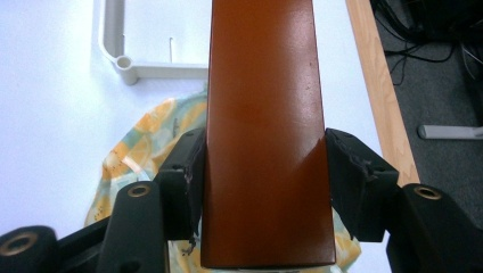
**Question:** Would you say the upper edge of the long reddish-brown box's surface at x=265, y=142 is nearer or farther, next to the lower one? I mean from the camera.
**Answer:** farther

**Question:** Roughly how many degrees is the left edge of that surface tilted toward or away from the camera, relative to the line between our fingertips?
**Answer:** 3 degrees toward the camera

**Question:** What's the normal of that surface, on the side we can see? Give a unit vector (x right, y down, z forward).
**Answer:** x=0.06, y=-0.24, z=-0.97

